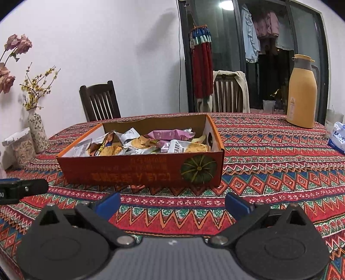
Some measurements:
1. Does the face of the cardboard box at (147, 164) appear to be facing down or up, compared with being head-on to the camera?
down
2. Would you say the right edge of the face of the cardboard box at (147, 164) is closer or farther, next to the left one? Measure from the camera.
closer
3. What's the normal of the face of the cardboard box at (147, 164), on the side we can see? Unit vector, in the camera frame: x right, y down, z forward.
[-0.08, 0.44, -0.89]
